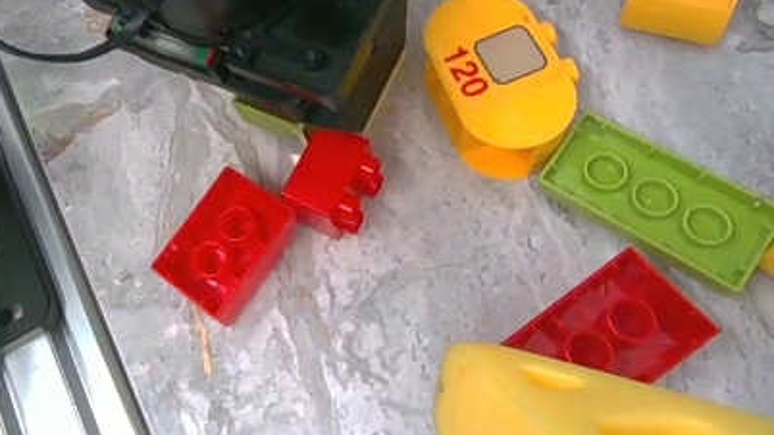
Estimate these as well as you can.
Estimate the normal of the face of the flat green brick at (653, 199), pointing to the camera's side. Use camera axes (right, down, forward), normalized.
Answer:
(-0.06, -0.28, -0.96)
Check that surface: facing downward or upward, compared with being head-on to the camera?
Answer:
up
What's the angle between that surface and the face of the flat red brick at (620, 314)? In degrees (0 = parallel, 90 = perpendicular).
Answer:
3 degrees
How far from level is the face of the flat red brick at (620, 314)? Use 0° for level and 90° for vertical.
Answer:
3 degrees
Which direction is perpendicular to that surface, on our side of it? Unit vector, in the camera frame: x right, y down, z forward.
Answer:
(-0.04, -0.23, -0.97)
